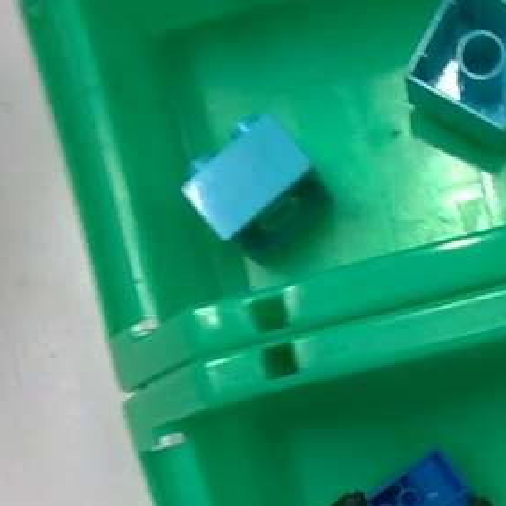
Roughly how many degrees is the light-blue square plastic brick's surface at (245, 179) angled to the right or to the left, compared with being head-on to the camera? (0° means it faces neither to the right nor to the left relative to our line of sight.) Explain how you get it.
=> Normal (right, down, forward): (-0.23, -0.17, -0.96)
Result: to the left by 14 deg
